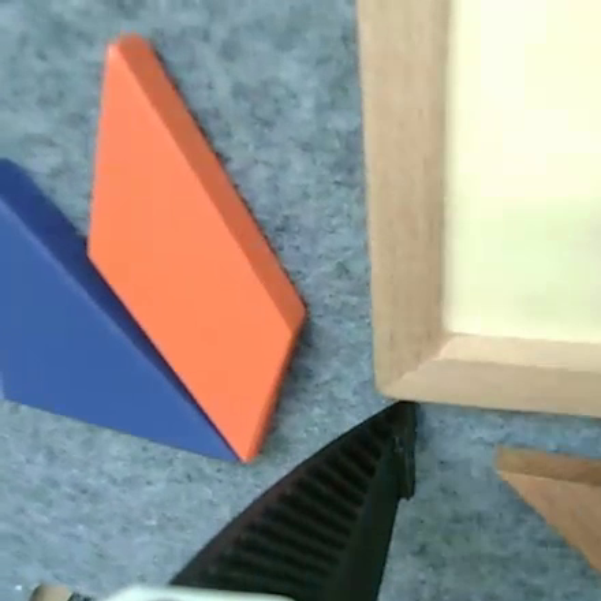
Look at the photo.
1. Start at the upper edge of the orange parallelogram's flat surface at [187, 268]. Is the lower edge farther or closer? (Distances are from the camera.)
farther
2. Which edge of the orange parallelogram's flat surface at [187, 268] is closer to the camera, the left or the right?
the right edge
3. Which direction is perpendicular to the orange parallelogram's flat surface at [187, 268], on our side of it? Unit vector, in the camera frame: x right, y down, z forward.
(-0.31, 0.48, -0.82)
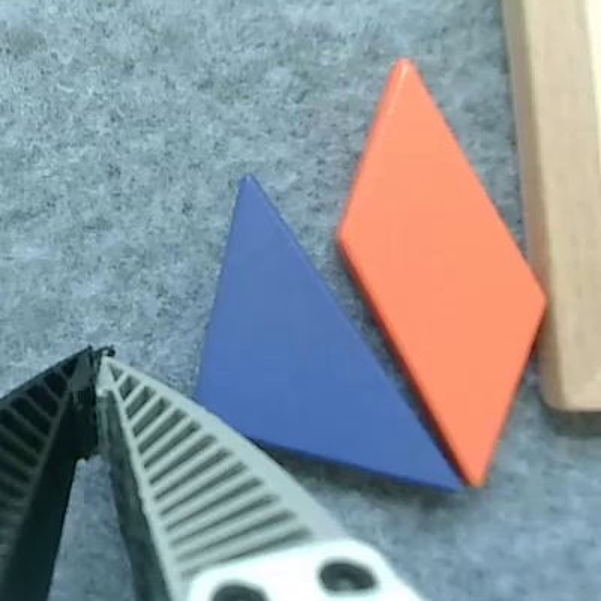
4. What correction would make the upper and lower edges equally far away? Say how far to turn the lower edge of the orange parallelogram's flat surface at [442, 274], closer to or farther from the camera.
turn it farther from the camera by 3 degrees
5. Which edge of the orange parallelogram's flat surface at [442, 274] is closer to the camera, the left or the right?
the left edge
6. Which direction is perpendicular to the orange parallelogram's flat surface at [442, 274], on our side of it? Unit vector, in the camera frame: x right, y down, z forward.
(0.11, -0.02, -0.99)
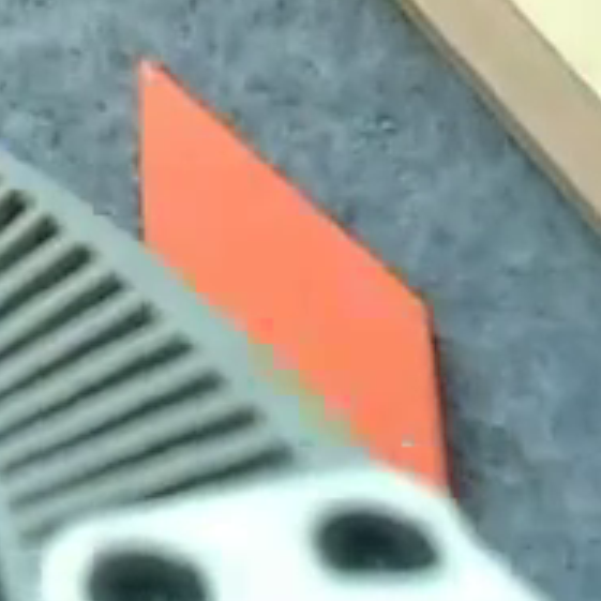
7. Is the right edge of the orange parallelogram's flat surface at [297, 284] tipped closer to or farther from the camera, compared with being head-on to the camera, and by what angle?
closer to the camera by 5 degrees
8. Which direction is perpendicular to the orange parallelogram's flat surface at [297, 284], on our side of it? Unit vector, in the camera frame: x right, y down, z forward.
(-0.08, -0.10, -0.99)
